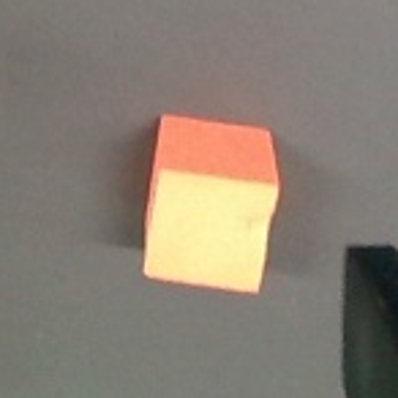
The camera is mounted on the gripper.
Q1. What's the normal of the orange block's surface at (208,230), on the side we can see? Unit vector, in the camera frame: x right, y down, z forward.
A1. [0.00, 0.52, -0.85]

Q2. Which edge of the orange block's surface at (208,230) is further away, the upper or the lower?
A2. Lower

